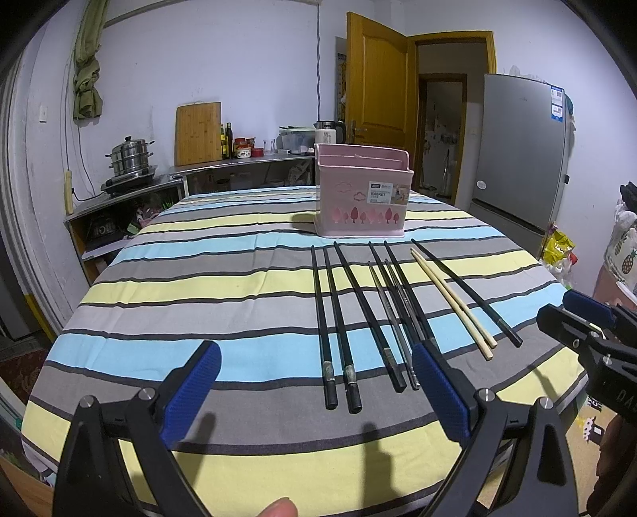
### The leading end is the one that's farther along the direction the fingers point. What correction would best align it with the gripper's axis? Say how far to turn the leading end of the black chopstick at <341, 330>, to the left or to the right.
turn it right by 3 deg

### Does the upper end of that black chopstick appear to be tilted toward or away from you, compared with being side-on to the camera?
away

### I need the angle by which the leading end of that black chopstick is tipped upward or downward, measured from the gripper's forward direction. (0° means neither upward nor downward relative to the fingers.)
up by 17 deg

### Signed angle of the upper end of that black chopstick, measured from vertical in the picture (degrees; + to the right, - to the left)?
-11

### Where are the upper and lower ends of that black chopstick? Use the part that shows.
<324, 247> and <356, 413>

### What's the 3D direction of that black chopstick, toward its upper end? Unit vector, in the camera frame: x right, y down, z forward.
x=-0.07, y=-0.49, z=0.87

